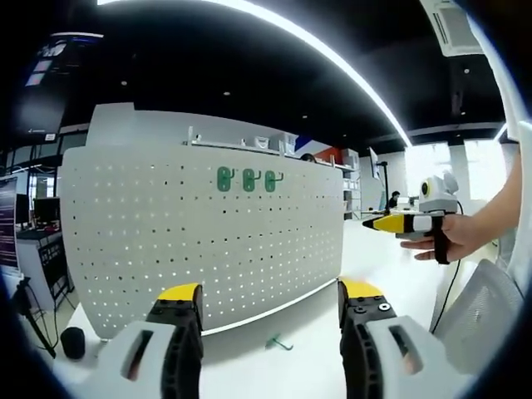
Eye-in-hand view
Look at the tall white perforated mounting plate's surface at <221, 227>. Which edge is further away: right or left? the right edge
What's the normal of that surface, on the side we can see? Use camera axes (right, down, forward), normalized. [0.56, -0.01, -0.83]
